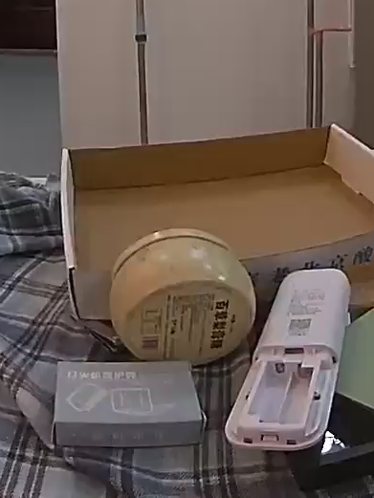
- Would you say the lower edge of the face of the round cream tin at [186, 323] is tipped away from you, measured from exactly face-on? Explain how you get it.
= Normal (right, down, forward): (0.19, 0.55, -0.81)
Result: yes
